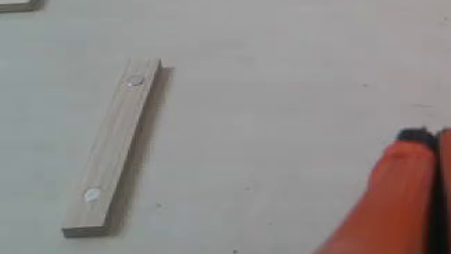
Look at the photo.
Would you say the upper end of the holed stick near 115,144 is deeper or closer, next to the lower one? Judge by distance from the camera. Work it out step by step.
Ends: upper 146,55; lower 81,240
Axis, lower to upper (right, down, forward): [0.11, -0.72, 0.69]
Result: deeper
